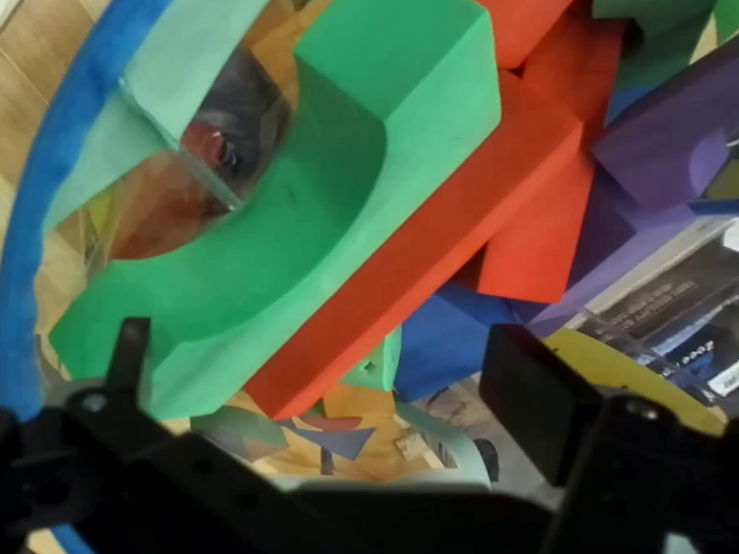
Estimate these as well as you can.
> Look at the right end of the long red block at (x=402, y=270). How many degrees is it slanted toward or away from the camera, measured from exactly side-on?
2 degrees toward.
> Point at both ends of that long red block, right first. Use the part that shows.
(x=564, y=109) and (x=262, y=409)
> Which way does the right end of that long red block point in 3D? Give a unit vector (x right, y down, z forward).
(0.69, -0.72, -0.07)
